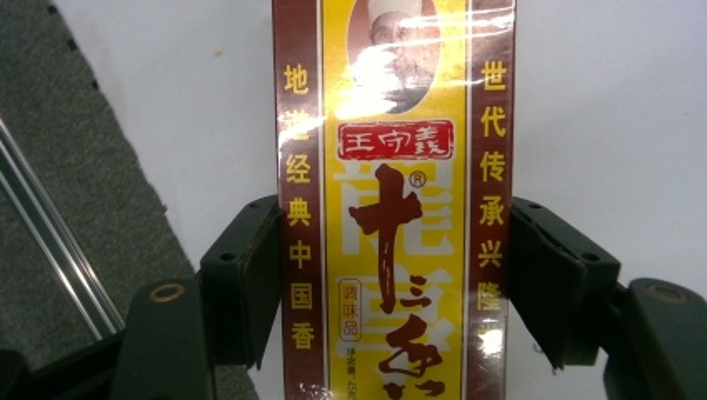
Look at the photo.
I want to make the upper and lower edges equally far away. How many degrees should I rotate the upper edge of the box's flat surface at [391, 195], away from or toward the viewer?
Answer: Turn it 4 degrees away from the viewer.
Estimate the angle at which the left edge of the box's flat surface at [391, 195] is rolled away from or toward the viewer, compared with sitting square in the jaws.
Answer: 4 degrees away from the viewer.
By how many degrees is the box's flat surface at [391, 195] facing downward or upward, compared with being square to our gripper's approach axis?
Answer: 12 degrees upward.
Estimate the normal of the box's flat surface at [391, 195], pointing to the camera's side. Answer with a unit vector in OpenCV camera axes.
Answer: (-0.06, 0.09, -0.99)
